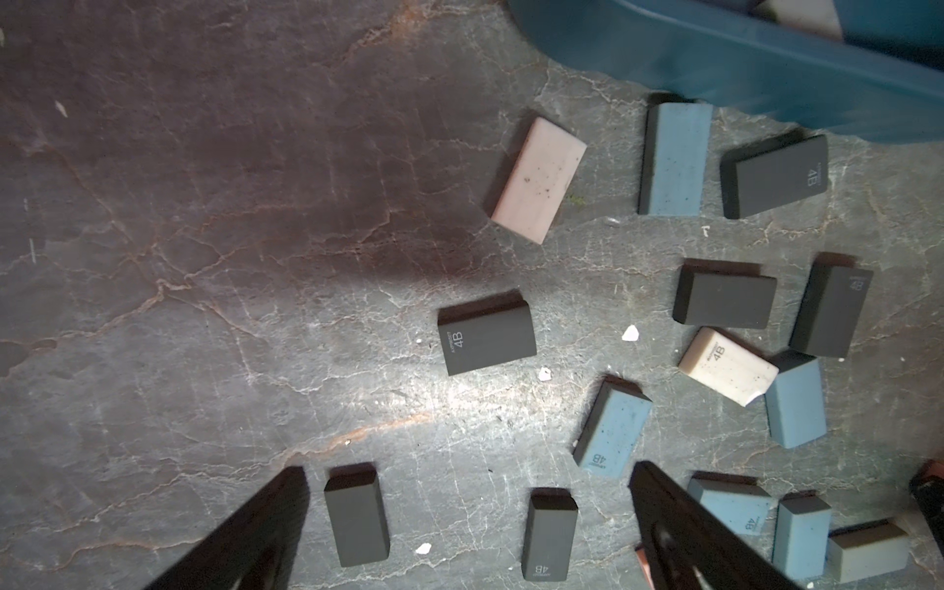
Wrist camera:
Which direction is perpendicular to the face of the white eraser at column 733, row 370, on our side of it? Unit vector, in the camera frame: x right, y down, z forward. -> (0.09, 0.22, -0.97)
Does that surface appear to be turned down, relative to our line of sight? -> yes
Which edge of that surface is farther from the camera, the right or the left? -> right
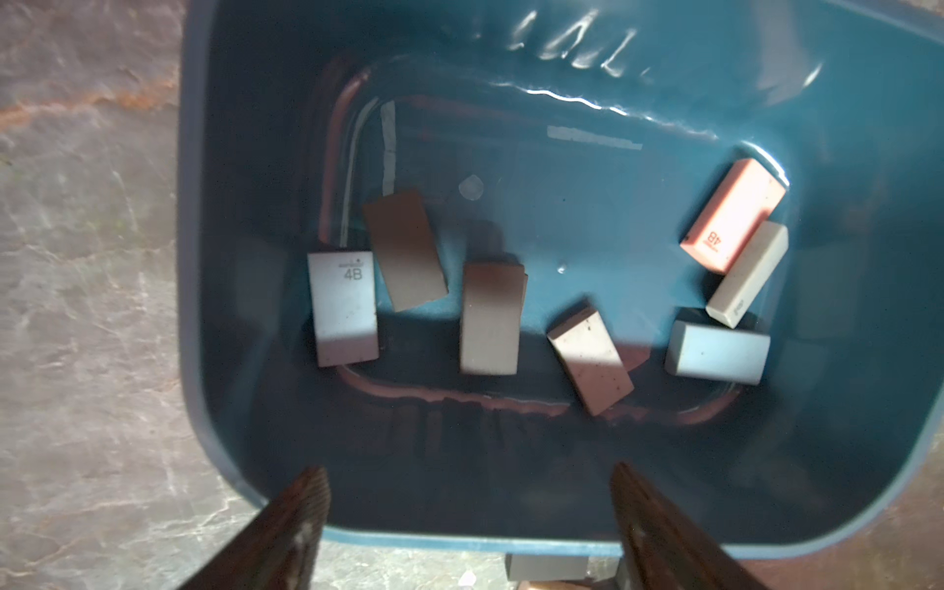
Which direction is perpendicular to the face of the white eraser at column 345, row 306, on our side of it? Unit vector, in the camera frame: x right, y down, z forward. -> (0.35, 0.21, -0.91)
